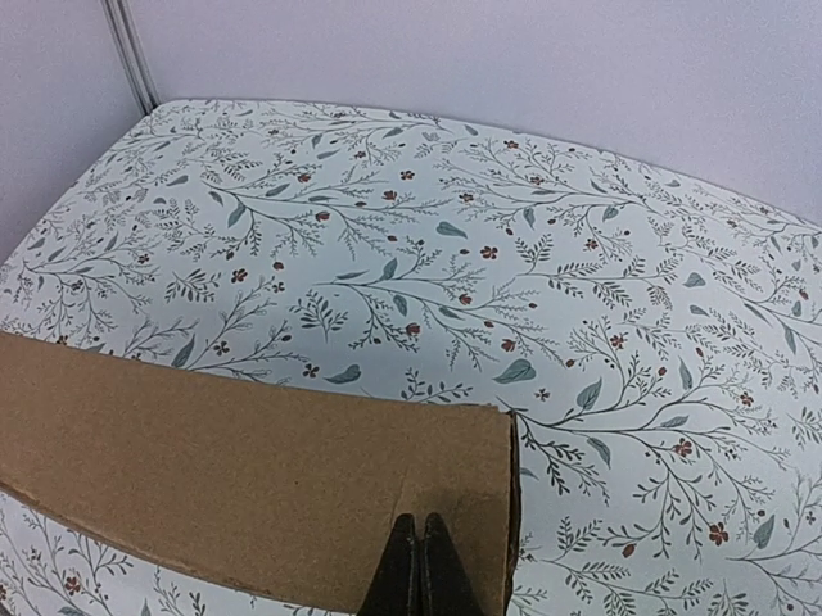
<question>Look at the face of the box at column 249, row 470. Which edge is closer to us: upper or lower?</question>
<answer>The lower edge.</answer>
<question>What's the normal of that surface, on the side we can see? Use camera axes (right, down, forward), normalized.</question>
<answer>x=0.04, y=-0.72, z=-0.69</answer>
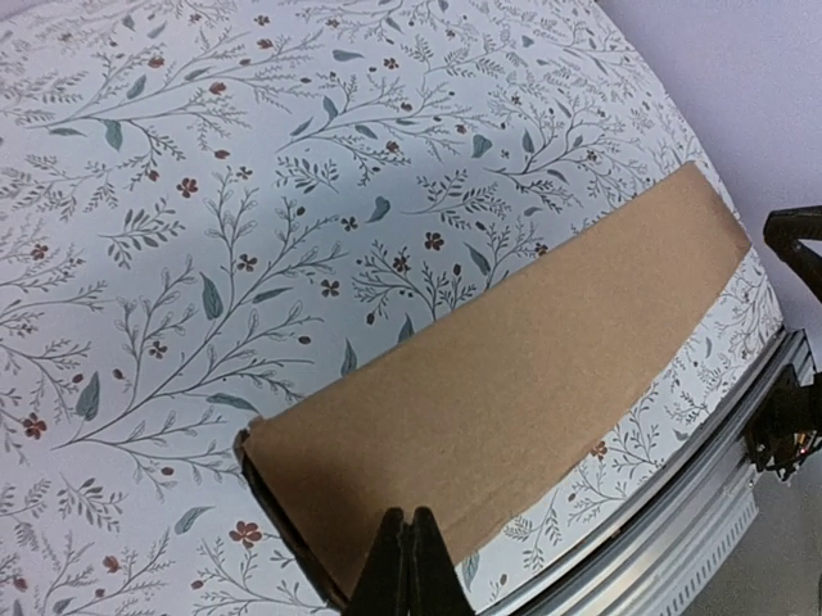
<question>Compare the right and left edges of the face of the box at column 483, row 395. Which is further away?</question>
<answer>The right edge.</answer>
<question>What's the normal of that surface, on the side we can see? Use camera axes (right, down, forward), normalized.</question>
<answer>x=0.26, y=-0.33, z=-0.91</answer>
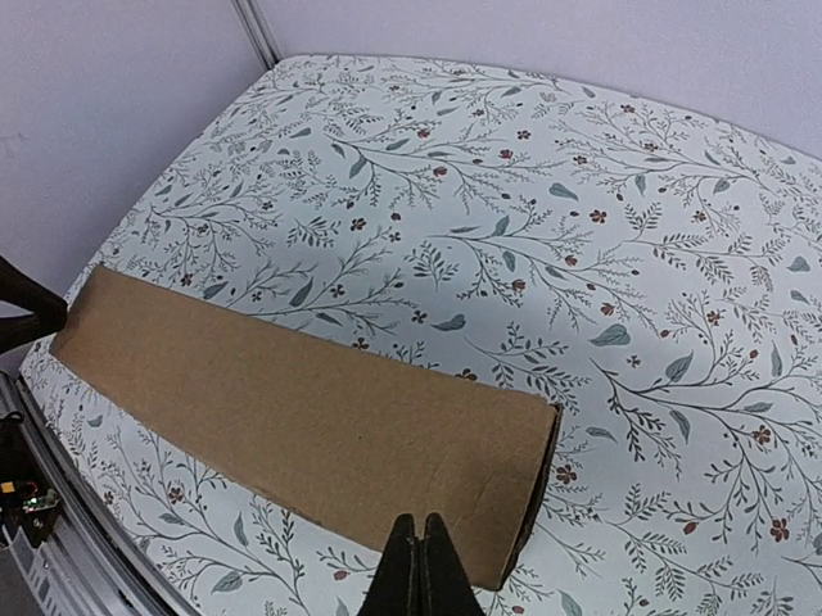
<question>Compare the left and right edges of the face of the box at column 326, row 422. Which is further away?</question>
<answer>The left edge.</answer>
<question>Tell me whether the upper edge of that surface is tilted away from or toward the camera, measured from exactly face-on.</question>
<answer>Away from the camera.</answer>
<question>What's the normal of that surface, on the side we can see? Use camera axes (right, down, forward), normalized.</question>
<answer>x=-0.19, y=-0.53, z=-0.83</answer>
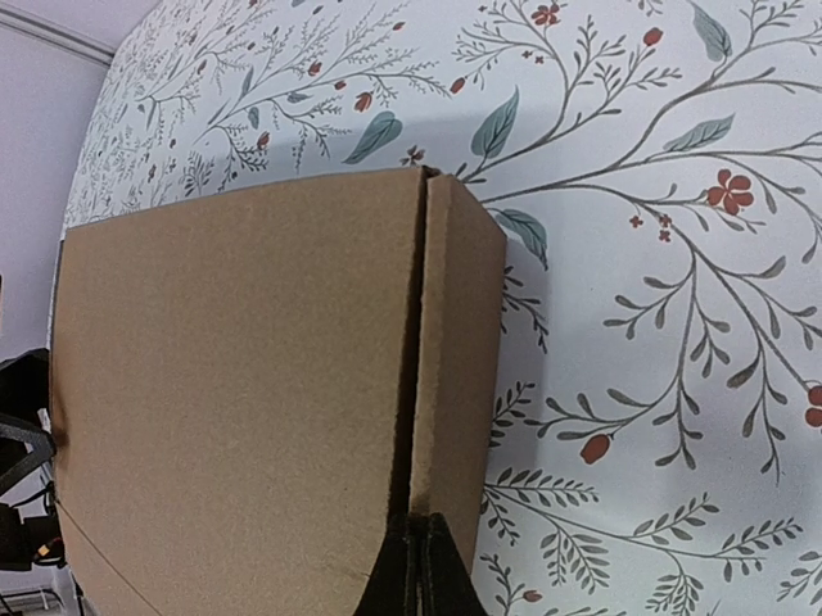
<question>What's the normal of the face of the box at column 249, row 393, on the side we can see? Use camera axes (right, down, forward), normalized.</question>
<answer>x=-0.46, y=-0.10, z=-0.88</answer>
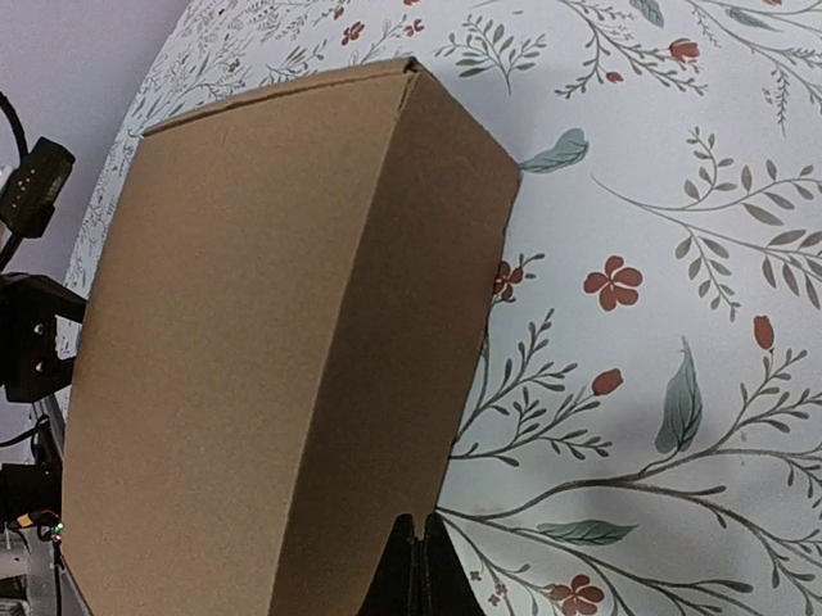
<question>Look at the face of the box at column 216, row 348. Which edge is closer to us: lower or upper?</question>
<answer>The lower edge.</answer>
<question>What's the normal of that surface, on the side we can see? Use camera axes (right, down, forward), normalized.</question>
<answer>x=-0.52, y=-0.19, z=-0.84</answer>
